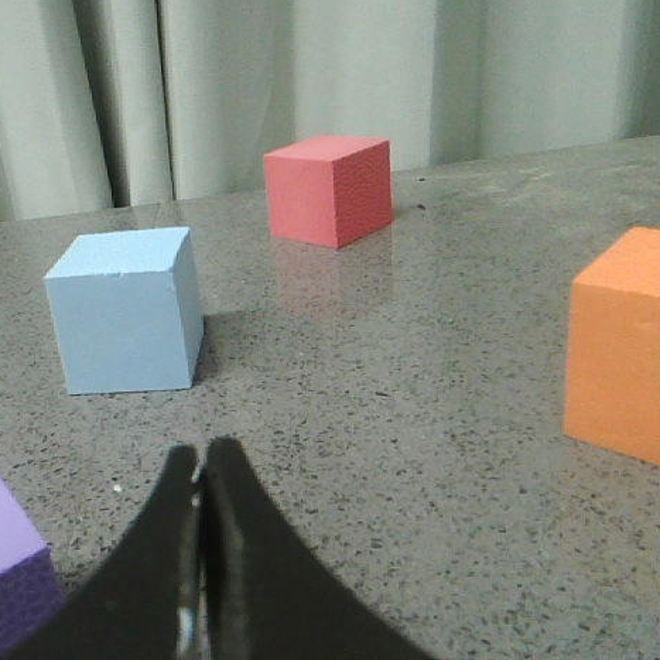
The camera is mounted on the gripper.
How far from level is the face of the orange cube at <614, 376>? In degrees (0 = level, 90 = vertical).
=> 89 degrees
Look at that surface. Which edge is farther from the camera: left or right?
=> left
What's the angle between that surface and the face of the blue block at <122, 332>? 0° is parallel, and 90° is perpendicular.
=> 41 degrees
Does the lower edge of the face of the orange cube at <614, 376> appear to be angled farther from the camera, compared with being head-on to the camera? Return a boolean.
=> true
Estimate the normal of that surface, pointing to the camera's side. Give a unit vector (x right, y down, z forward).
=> x=-0.61, y=0.41, z=-0.68
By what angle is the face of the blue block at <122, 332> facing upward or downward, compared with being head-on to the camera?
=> 28 degrees down
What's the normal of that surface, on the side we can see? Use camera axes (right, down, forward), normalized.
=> x=0.07, y=0.45, z=-0.89
